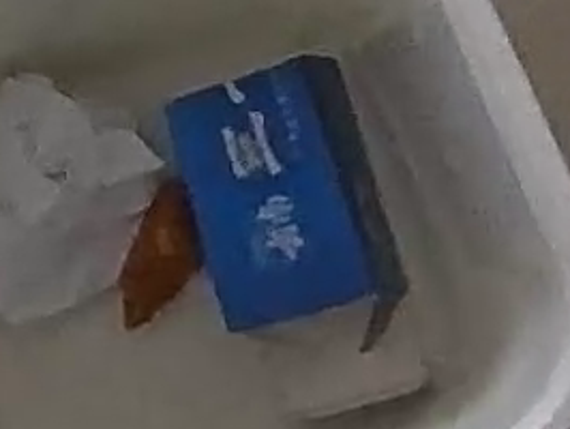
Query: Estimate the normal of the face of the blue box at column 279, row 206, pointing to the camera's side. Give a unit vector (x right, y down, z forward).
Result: x=0.01, y=-0.05, z=-1.00
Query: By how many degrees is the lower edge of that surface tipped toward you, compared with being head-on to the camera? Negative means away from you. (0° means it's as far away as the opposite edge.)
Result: 3
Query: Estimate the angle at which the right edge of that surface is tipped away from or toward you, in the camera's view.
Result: 0 degrees.
